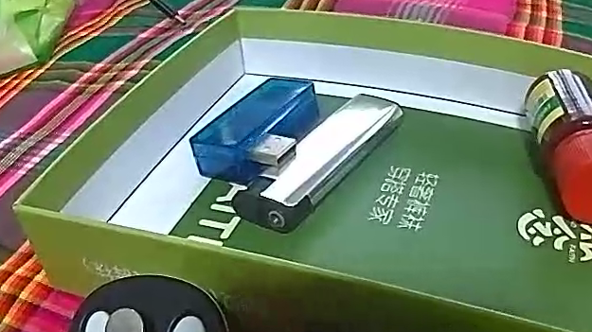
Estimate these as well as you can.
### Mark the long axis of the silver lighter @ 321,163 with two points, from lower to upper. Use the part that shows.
254,232 and 390,96

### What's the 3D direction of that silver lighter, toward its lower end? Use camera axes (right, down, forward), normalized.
[-0.54, 0.53, -0.65]

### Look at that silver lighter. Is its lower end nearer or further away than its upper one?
Nearer

